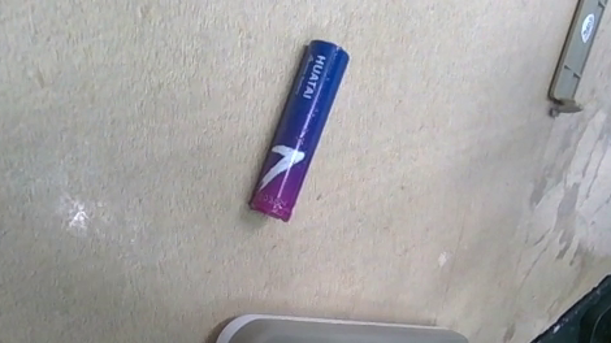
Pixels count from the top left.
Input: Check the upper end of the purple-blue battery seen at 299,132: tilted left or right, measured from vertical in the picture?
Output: Right
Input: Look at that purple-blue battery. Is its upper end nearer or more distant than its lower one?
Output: More distant
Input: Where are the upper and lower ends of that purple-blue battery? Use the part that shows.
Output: 333,44 and 267,214
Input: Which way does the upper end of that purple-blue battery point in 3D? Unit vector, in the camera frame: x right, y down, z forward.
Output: x=0.37, y=-0.92, z=0.13
